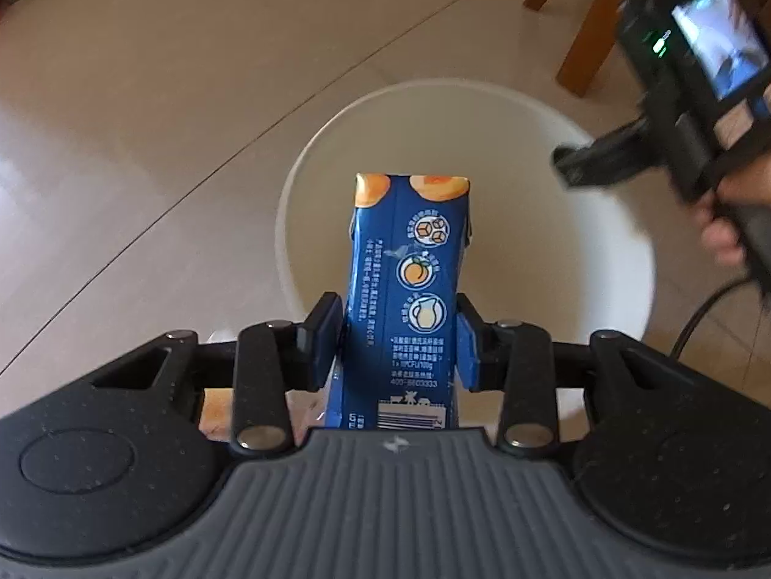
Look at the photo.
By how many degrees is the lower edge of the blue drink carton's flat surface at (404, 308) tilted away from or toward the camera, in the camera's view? Toward the camera by 1 degree.
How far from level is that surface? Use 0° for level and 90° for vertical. 18 degrees.
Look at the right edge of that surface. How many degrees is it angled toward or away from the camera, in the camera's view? Toward the camera by 1 degree.
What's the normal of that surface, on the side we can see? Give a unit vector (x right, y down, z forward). x=-0.06, y=-0.07, z=-1.00
